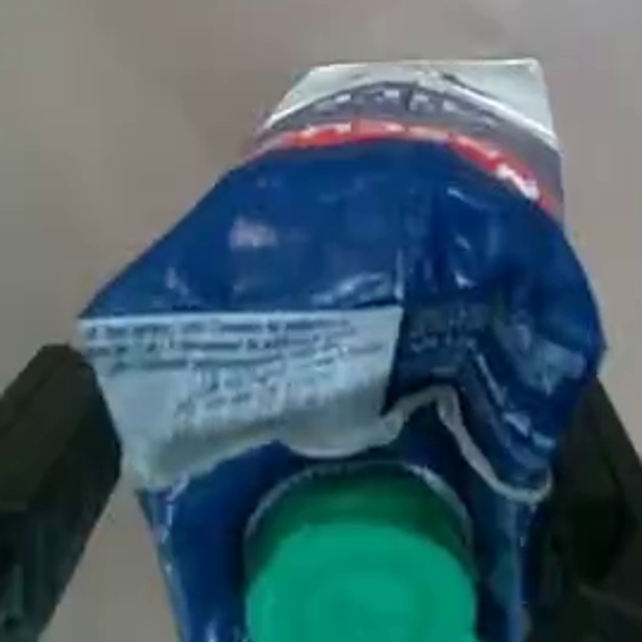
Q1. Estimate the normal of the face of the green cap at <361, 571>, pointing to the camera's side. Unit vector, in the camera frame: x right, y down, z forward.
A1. x=-0.07, y=0.37, z=-0.92

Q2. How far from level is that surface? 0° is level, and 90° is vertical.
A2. 3 degrees

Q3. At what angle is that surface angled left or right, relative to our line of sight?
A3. left by 2 degrees

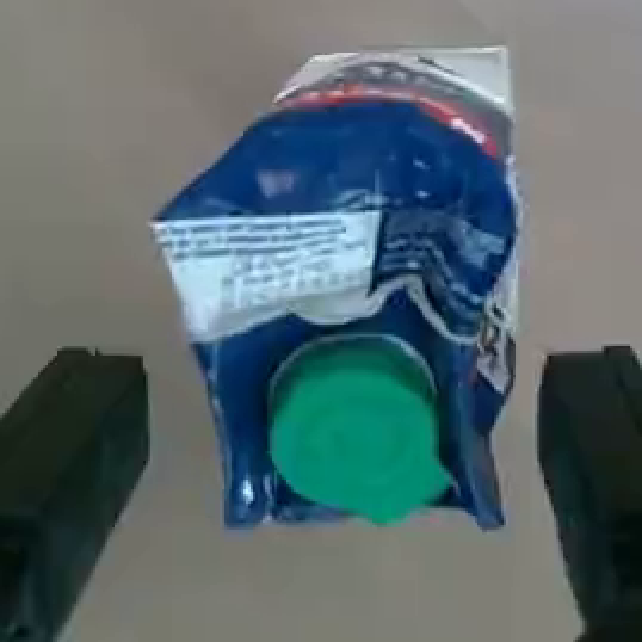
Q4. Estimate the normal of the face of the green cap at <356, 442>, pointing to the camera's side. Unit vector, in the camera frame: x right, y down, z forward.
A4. x=-0.05, y=0.55, z=-0.83

